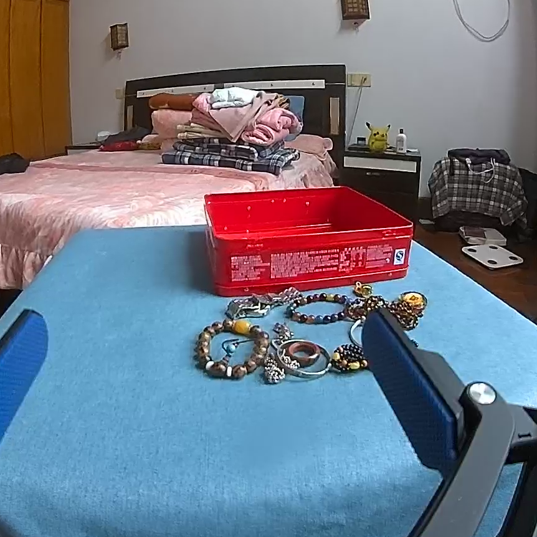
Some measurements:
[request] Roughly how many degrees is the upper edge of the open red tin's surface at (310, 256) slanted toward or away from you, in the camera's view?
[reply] Toward me by 21°.
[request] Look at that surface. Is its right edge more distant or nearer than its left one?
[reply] More distant.
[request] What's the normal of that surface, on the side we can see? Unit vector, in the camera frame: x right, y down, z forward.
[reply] (0.21, 0.37, -0.90)
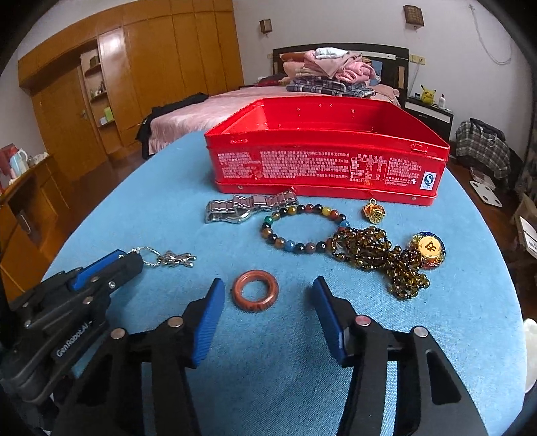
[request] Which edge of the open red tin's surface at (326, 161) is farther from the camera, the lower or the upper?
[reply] The lower edge.
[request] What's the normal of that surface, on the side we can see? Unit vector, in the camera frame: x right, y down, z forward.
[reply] (-0.22, 0.64, -0.73)
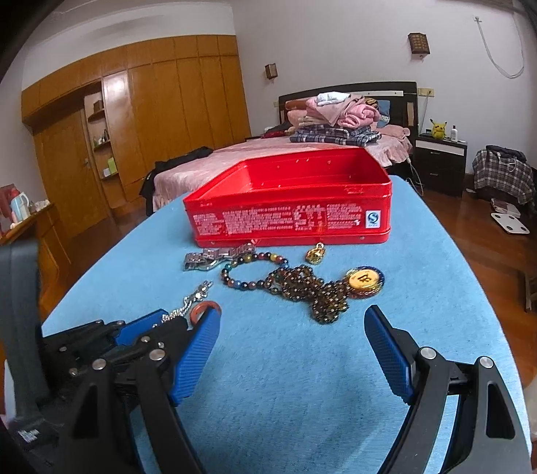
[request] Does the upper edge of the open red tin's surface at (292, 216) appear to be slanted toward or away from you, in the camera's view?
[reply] Toward me.
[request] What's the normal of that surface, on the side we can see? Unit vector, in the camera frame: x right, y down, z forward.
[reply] (-0.25, 0.51, -0.82)
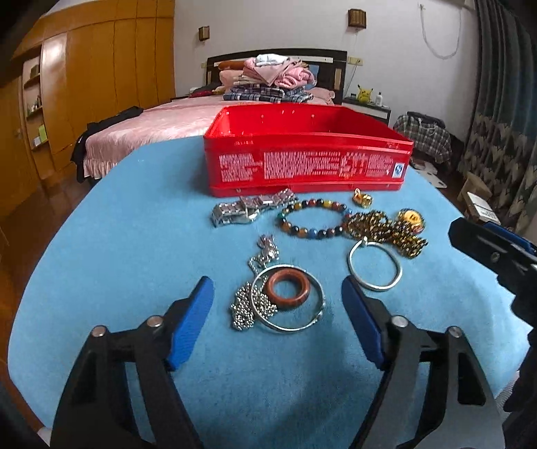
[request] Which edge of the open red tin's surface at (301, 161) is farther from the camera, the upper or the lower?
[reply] The lower edge.
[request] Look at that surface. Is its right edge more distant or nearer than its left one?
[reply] More distant.
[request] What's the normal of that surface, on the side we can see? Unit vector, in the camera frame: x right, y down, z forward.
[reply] (0.10, 0.63, -0.77)
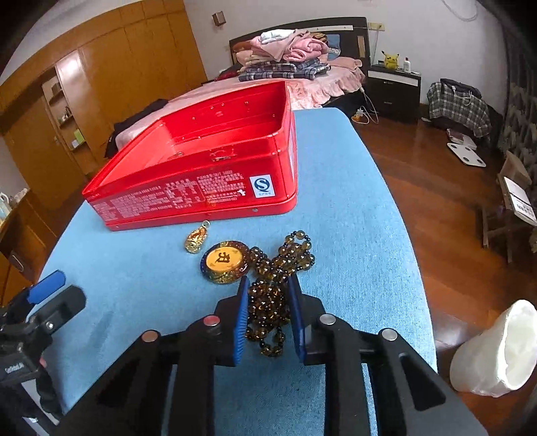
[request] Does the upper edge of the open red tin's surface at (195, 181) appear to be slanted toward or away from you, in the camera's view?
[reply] Toward me.
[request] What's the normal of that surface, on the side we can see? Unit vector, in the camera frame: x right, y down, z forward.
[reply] (-0.08, 0.72, -0.69)
